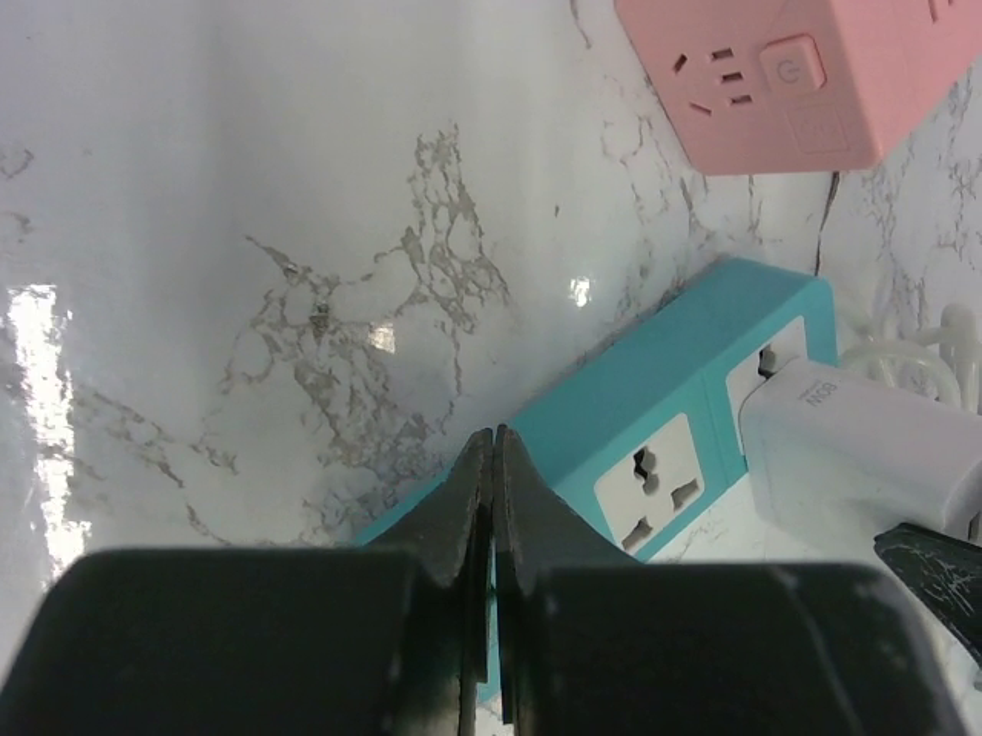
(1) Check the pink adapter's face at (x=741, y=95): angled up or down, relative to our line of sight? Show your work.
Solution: Normal (right, down, forward): [-0.70, 0.70, -0.16]
Result: down
